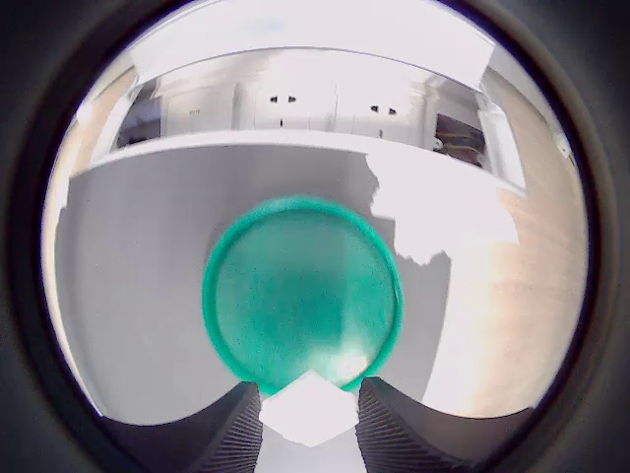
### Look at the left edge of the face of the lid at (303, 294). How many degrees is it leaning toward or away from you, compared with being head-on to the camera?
5 deg away

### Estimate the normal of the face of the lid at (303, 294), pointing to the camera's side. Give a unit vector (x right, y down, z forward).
(-0.04, -0.10, -0.99)

